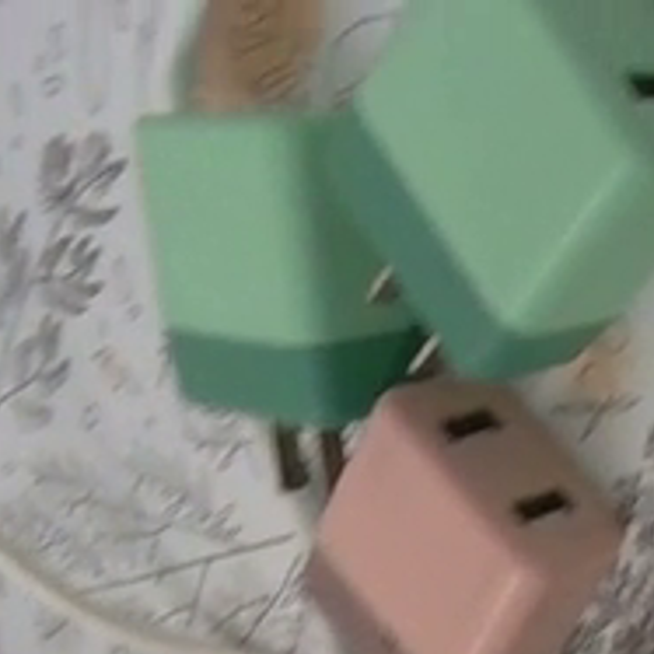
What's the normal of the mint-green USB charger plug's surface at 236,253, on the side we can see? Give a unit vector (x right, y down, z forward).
[-0.77, 0.14, -0.62]
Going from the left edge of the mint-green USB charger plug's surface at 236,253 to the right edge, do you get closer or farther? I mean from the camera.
closer
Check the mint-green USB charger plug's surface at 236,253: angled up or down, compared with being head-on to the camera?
down
